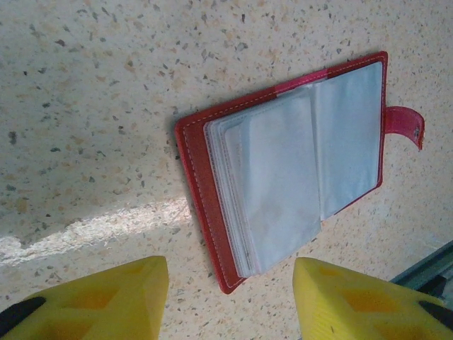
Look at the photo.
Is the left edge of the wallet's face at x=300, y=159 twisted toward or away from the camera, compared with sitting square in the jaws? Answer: Toward
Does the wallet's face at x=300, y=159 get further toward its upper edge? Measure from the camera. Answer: No
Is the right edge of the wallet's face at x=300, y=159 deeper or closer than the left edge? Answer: Deeper
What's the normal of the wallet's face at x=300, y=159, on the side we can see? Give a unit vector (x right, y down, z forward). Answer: [0.57, 0.24, -0.79]
